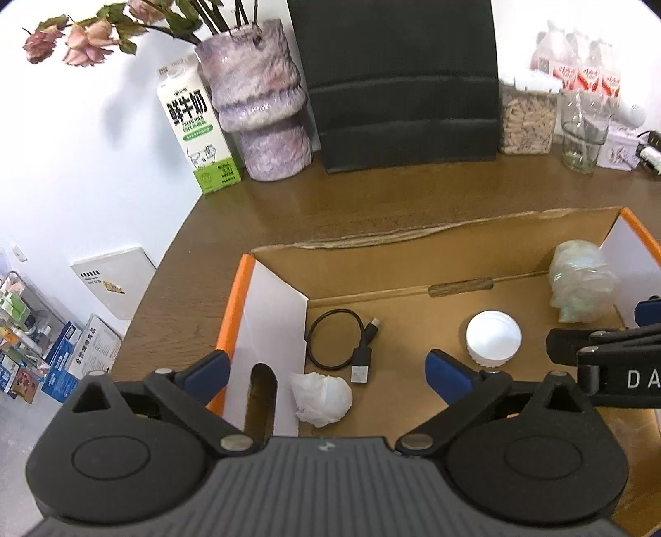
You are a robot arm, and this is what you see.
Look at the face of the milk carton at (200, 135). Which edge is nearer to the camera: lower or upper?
upper

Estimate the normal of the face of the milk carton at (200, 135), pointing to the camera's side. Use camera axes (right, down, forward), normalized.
(0.18, 0.66, -0.73)

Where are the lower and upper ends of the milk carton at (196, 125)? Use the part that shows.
(224, 188) and (170, 62)

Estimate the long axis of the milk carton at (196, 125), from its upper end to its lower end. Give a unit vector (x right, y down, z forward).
(0.22, 0.71, 0.67)

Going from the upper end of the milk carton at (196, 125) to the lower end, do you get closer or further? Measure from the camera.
further

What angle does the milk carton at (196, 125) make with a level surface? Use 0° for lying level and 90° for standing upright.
89°

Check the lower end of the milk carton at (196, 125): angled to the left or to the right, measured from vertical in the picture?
right

